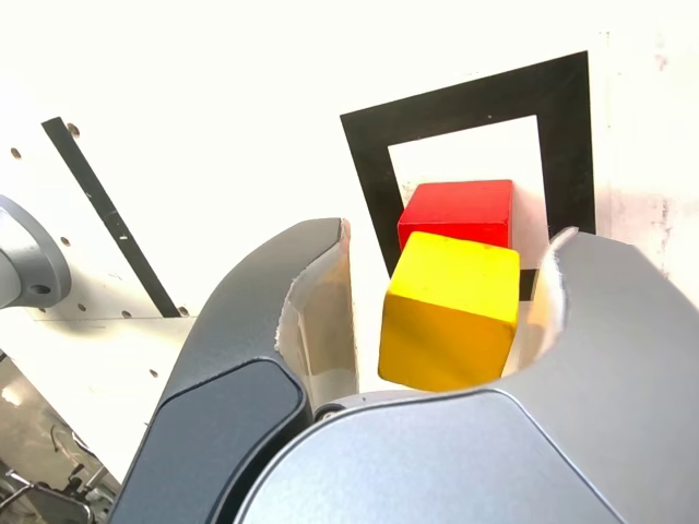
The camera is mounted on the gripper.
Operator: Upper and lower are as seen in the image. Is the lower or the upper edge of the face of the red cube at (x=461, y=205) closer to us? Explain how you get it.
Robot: Normal (right, down, forward): x=-0.20, y=-0.84, z=-0.50
Result: Lower.
